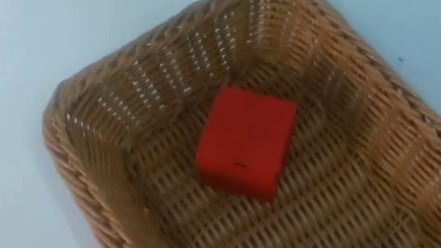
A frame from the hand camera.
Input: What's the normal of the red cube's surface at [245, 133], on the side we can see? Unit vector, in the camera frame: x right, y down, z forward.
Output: x=-0.09, y=-0.42, z=-0.90
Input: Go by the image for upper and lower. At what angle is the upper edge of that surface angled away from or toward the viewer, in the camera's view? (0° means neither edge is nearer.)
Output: away from the viewer by 24°
